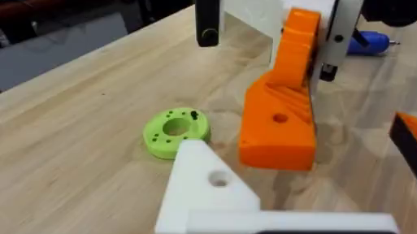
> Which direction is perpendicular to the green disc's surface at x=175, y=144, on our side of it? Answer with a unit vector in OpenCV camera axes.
(-0.12, -0.75, -0.65)
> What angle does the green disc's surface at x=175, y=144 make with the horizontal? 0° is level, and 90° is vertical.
1°
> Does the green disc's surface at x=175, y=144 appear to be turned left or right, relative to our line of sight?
left
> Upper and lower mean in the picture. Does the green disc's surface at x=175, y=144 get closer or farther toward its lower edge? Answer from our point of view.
closer
